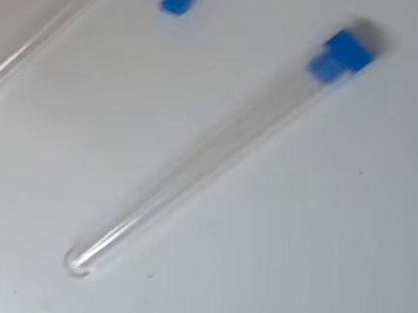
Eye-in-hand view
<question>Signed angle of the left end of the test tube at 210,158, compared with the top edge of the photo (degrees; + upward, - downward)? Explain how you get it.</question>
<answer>Ends: left 68,269; right 371,31
Result: -38</answer>
